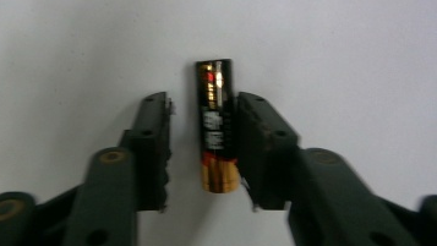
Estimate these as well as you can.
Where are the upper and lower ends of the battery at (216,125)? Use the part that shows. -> (215,60) and (218,192)
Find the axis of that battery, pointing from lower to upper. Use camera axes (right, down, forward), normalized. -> (-0.02, -0.99, -0.14)
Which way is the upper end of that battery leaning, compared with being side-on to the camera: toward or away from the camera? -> toward the camera
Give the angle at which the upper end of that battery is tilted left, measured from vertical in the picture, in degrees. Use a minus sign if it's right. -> 1
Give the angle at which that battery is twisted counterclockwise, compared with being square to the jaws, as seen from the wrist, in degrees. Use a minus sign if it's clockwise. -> 2
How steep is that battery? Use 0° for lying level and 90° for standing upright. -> 4 degrees
